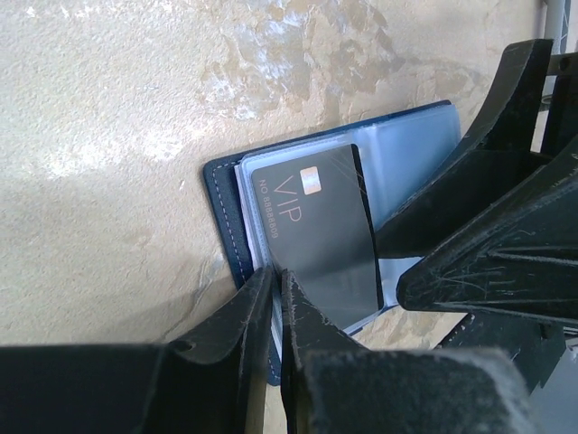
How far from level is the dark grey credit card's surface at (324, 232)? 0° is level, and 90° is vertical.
7 deg
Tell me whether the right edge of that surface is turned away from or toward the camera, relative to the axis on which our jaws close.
Away from the camera
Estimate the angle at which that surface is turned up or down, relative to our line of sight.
Down by 7 deg
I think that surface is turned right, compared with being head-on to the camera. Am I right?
Yes
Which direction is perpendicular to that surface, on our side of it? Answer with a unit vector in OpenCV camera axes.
[0.46, 0.06, -0.88]
